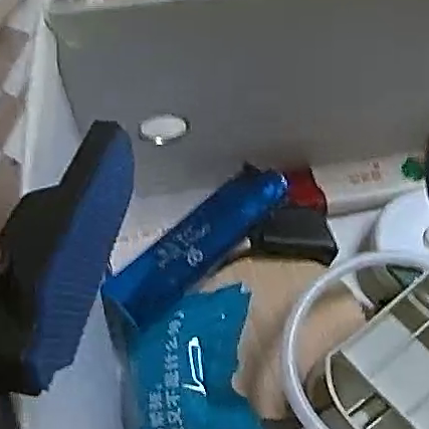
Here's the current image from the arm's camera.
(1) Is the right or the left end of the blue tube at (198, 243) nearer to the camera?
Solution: the left end
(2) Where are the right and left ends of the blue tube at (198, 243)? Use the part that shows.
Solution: (276, 169) and (118, 314)
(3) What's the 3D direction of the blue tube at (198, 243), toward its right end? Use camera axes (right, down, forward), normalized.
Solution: x=0.70, y=-0.67, z=0.26
